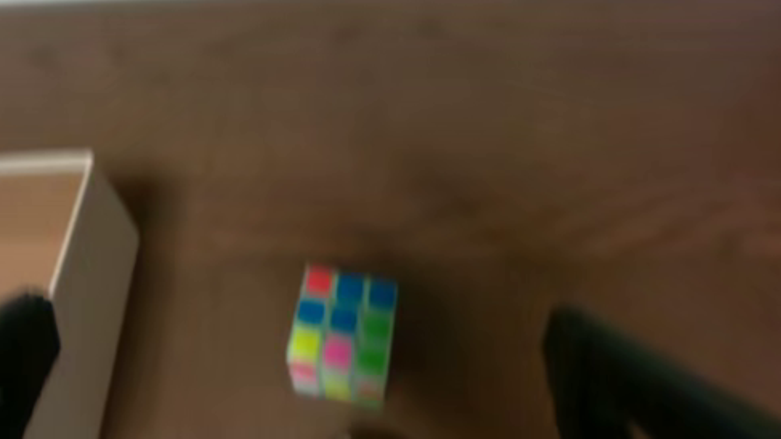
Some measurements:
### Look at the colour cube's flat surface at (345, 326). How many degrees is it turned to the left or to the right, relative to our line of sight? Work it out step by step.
Normal (right, down, forward): (0.07, -0.52, -0.85)
Result: 0 degrees

